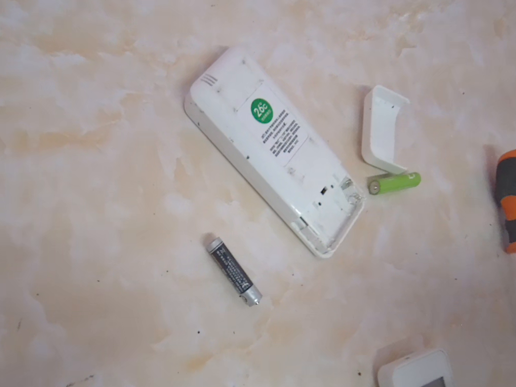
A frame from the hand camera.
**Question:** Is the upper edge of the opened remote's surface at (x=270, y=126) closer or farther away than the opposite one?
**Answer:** farther away

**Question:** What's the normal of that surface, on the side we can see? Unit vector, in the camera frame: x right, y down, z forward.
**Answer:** [0.46, -0.37, -0.80]

